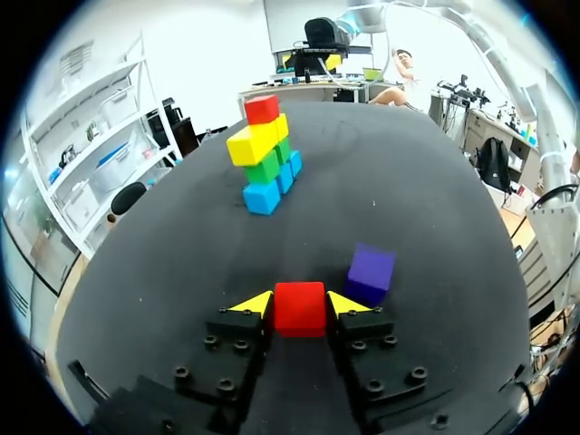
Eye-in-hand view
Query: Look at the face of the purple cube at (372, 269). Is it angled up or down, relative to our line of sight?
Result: Up
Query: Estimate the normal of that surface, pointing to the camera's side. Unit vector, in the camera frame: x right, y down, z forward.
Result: (-0.14, -0.72, -0.68)
